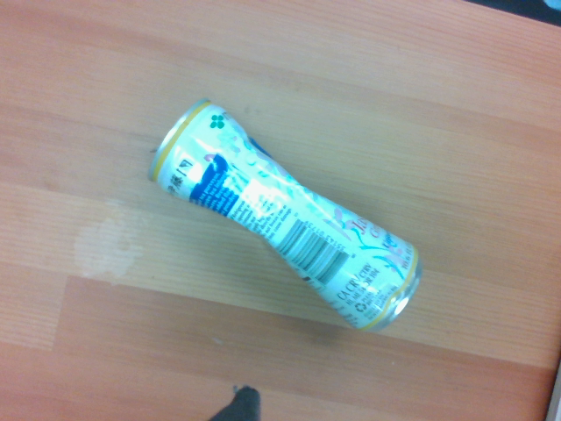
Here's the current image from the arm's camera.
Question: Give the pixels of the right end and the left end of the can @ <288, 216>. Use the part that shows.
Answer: <407, 304> and <170, 129>

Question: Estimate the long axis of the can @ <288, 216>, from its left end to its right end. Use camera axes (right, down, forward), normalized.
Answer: x=0.80, y=0.59, z=0.05

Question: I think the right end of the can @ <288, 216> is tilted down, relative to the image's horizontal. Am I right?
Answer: yes

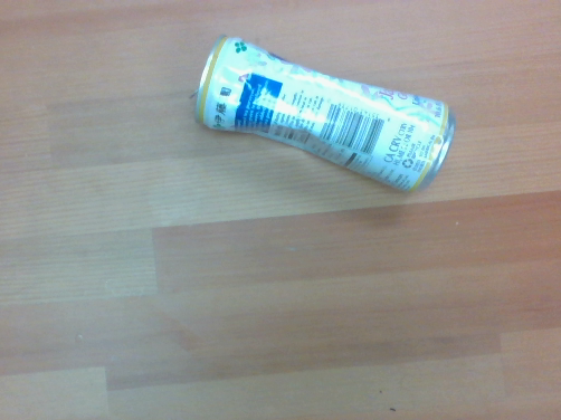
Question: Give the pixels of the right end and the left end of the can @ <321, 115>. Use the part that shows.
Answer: <447, 157> and <201, 75>

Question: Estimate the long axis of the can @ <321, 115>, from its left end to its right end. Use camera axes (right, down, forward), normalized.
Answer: x=0.94, y=0.33, z=0.01

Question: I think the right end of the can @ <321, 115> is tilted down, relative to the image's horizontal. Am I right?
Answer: yes

